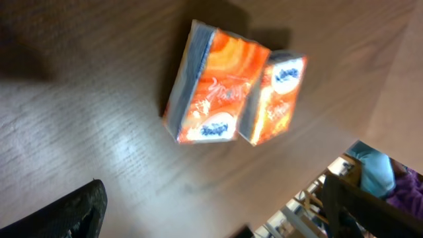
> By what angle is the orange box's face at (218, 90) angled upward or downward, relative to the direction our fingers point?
Downward by 8 deg
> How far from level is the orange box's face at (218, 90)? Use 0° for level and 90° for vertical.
3 deg
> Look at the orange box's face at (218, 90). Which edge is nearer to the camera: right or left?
The left edge
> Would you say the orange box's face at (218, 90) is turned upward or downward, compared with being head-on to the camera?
Downward
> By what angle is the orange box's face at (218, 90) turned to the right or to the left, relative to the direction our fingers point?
To the right by 31 deg
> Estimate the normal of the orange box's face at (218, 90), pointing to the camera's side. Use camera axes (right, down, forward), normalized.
x=0.51, y=0.47, z=-0.72
